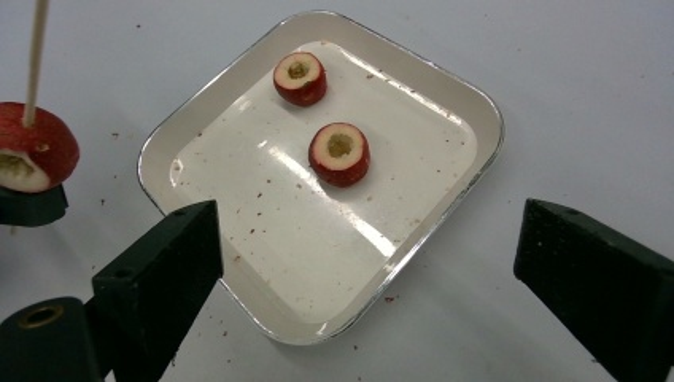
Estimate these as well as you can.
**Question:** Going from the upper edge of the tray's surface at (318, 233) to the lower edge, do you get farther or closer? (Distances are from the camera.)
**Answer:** Closer.

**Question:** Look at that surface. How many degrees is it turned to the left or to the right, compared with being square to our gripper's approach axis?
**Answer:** 13° to the left.

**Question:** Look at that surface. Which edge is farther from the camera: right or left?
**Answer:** The left edge.

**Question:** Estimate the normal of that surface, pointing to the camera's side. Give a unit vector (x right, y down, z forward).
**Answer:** [-0.16, -0.40, -0.90]

